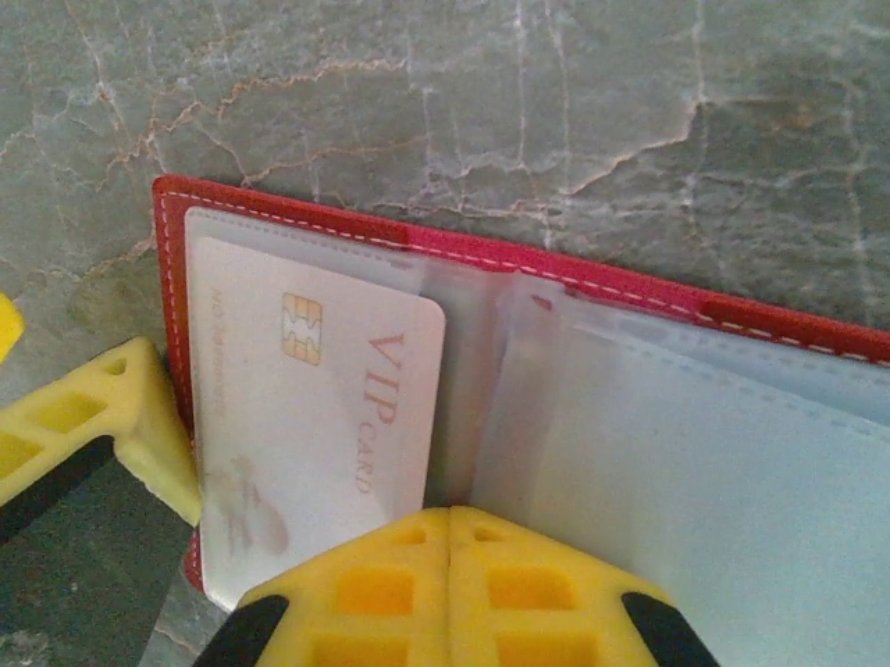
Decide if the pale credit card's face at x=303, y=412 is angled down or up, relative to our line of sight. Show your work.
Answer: Normal (right, down, forward): x=-0.46, y=0.23, z=-0.86
Result: Down.
